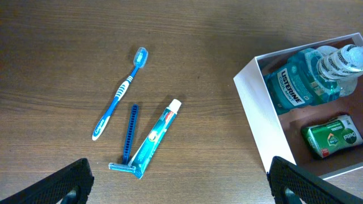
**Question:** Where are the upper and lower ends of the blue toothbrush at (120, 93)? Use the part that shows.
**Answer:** (147, 49) and (92, 139)

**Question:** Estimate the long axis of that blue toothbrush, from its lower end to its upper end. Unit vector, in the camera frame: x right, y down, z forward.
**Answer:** x=0.44, y=-0.87, z=0.23

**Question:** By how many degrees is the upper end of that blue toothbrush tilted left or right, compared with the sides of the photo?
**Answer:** Right by 31 deg.

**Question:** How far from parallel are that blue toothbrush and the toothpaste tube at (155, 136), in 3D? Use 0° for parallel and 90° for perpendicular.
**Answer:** 6 deg.

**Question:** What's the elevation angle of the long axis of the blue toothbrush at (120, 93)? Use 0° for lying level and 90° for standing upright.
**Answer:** 1 deg.

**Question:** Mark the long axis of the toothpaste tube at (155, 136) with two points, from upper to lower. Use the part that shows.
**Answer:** (177, 100) and (131, 176)

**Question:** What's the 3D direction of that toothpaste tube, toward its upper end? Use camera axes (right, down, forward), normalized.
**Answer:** x=0.51, y=-0.85, z=0.15

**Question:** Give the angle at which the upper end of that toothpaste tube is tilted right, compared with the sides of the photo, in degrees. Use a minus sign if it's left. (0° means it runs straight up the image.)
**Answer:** 31

